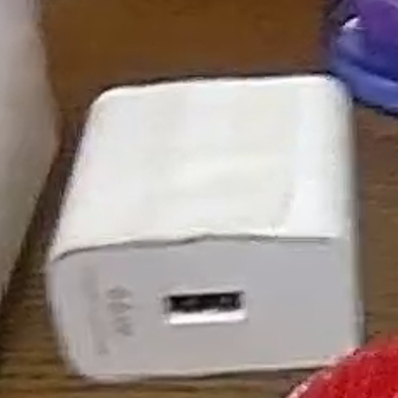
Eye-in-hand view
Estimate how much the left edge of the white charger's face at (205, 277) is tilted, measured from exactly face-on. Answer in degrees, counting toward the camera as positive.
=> -5
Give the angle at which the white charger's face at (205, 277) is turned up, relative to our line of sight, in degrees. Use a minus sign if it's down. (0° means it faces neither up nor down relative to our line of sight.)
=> -32
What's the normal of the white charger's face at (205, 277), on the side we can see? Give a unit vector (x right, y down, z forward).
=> (-0.08, 0.47, -0.88)
